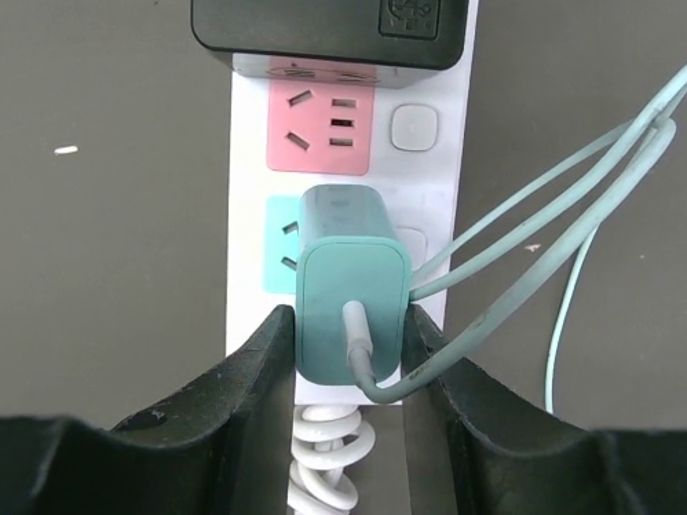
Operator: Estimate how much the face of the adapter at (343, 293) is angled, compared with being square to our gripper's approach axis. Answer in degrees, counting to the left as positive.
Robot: -2
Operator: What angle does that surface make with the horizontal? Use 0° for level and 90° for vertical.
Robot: 6°
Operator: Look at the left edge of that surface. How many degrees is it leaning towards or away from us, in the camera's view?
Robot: 1° towards
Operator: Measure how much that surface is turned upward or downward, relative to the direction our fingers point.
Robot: 33° up
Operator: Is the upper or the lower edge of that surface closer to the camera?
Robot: upper
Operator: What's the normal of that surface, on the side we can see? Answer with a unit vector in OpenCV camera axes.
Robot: (0.01, 0.31, -0.95)
